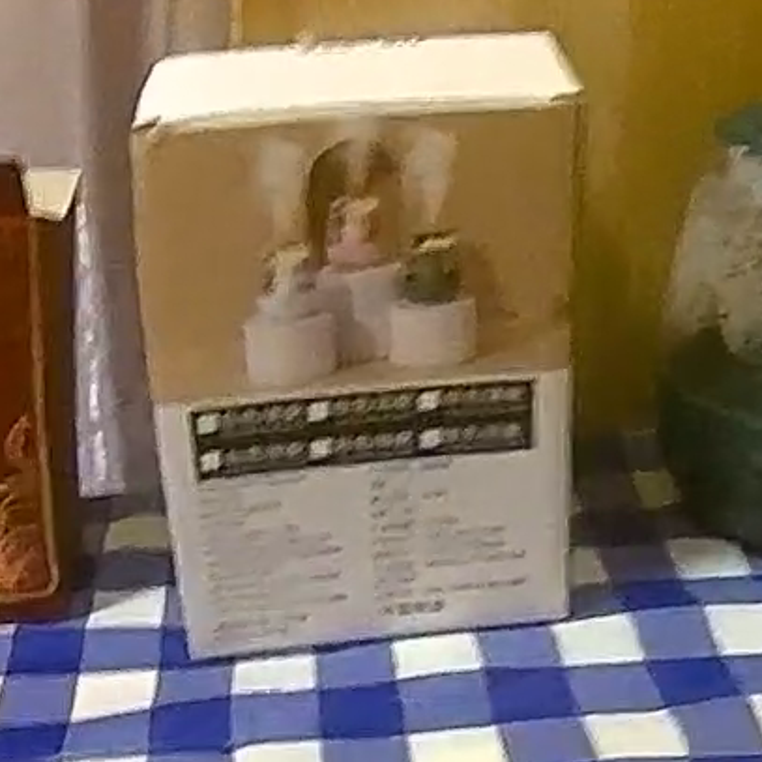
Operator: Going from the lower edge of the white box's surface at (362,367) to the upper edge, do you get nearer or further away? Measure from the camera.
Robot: nearer
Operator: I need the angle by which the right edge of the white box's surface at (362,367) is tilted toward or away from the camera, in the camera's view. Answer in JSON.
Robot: {"direction": "away", "degrees": 2}
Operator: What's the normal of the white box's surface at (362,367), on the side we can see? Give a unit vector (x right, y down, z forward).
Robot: [0.05, 0.36, -0.93]
